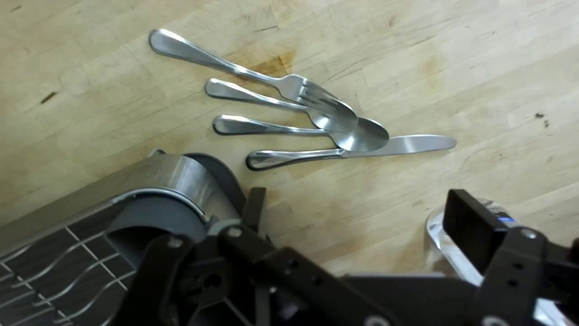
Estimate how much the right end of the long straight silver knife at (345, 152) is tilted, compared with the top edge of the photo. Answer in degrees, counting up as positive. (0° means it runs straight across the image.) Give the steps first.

Ends: right (456, 141); left (246, 163)
Result: 6

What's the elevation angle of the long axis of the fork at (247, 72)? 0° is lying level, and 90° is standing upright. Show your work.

Ends: right (336, 103); left (148, 38)
Axis, left to right (right, down, forward): x=0.94, y=0.28, z=0.22
Up: x=0.07, y=0.44, z=-0.90
Result: 1°

